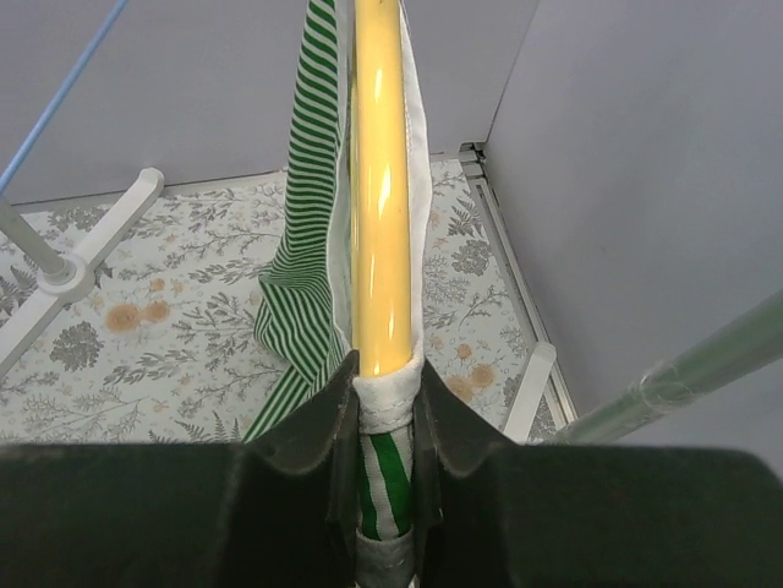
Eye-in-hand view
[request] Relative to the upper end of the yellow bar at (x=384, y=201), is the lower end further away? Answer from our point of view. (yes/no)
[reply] no
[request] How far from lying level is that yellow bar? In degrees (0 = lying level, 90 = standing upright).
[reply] 18 degrees
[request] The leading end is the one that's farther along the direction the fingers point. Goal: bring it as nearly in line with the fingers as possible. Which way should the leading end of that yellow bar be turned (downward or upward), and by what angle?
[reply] turn it downward by 33 degrees
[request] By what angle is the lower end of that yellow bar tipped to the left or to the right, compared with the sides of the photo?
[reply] to the right by 1 degree
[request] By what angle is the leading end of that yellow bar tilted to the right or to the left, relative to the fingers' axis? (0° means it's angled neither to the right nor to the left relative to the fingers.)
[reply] to the left by 1 degree
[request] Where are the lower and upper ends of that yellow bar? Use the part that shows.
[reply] (x=387, y=376) and (x=380, y=0)
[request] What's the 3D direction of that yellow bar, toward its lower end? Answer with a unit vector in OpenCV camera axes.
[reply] [0.02, 0.99, -0.14]
